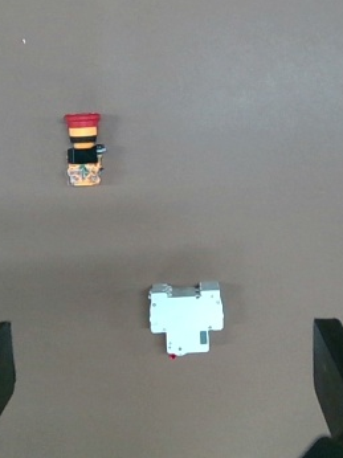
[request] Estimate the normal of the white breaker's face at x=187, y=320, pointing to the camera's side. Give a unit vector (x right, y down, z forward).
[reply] (-0.03, 0.18, -0.98)
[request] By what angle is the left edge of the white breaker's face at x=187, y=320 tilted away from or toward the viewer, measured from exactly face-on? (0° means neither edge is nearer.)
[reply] 0 deg.
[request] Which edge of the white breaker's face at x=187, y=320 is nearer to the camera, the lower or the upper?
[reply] The upper edge.
